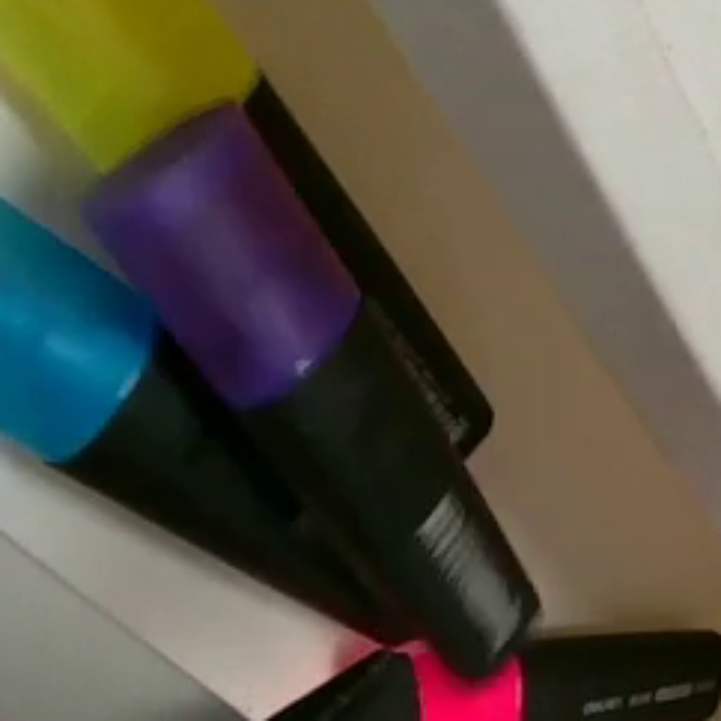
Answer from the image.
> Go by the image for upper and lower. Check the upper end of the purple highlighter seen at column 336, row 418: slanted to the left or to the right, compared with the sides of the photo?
To the left
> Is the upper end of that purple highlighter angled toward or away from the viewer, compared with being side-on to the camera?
Toward the viewer
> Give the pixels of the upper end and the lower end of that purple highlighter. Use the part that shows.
column 148, row 142 and column 504, row 663
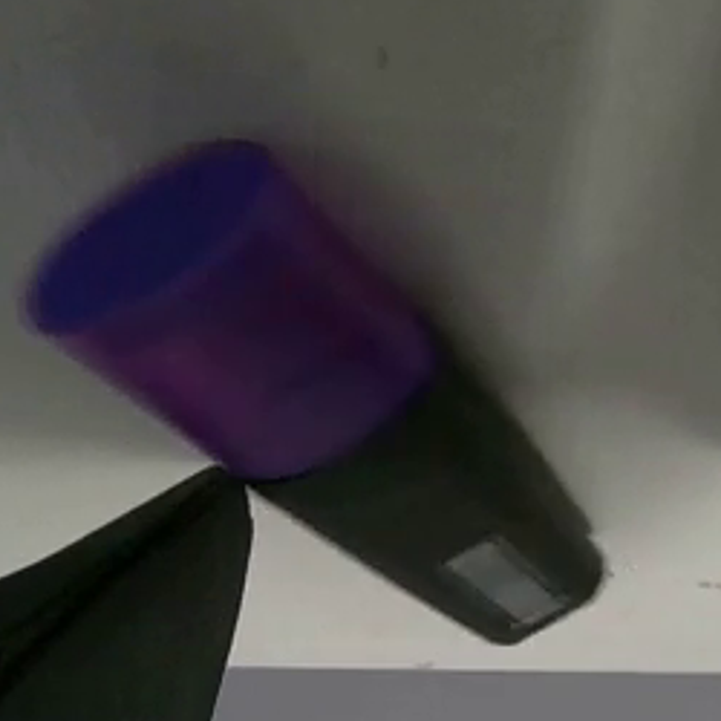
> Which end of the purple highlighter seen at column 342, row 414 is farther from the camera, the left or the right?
The right end
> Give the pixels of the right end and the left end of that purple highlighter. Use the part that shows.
column 572, row 617 and column 102, row 199
